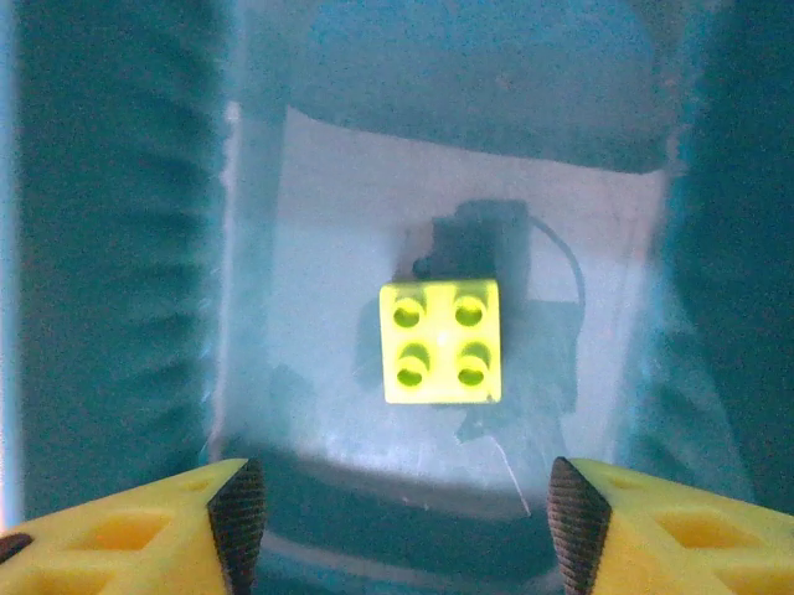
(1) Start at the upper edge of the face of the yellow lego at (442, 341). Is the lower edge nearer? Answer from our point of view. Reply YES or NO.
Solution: NO
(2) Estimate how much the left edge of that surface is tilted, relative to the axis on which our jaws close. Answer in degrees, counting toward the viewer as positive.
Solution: -8
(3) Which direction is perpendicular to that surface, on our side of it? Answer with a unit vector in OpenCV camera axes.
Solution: [-0.15, 0.11, -0.98]
